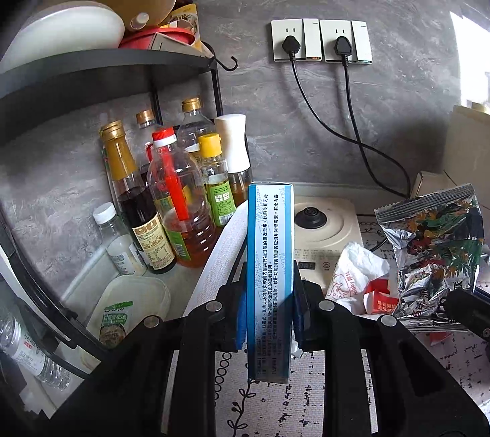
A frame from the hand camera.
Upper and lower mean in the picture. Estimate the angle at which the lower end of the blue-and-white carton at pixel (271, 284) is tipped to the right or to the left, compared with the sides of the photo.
1 deg left.
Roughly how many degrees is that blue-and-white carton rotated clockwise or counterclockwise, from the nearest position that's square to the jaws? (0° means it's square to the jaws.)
1 deg CW.
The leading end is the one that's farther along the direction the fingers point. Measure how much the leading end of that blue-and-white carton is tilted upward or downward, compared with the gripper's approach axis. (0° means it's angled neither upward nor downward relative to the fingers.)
63 deg up.
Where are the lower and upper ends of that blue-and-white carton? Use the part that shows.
(269, 383) and (272, 182)
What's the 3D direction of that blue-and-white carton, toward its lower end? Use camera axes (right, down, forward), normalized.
(-0.03, 0.98, -0.18)
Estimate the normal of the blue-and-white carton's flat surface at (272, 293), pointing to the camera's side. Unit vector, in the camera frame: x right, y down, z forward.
(-0.08, -0.18, -0.98)
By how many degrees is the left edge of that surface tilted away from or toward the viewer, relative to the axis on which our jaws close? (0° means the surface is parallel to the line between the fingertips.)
1 deg toward.
